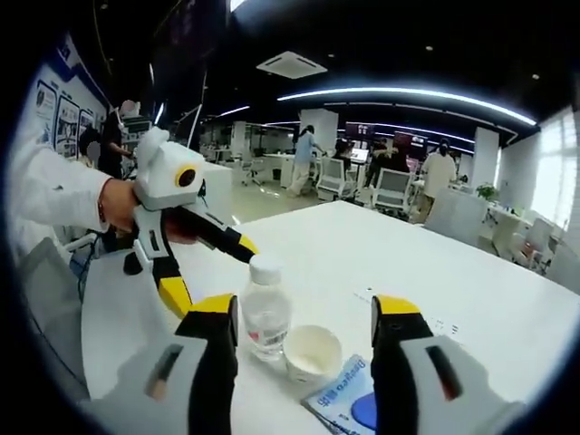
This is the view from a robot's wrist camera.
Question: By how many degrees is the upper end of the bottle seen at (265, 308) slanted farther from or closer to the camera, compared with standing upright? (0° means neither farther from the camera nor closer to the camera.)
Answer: 11 degrees farther from the camera

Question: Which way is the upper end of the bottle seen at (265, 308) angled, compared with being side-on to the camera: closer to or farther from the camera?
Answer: closer to the camera

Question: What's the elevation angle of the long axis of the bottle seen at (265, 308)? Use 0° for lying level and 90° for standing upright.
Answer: 79 degrees

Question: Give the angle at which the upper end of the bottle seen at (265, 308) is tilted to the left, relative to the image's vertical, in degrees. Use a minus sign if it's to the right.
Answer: 3

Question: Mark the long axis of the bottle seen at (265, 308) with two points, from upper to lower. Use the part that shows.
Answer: (263, 255) and (268, 360)

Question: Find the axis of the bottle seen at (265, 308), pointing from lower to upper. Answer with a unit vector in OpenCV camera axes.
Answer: x=0.04, y=-0.98, z=-0.20

